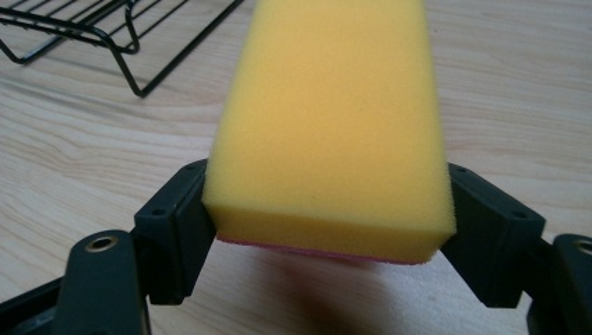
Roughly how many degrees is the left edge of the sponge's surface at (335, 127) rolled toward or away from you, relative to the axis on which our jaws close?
toward by 1°
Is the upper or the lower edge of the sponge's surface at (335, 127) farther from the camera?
upper
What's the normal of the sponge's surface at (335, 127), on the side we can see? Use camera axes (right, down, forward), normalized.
(0.03, -0.44, -0.90)
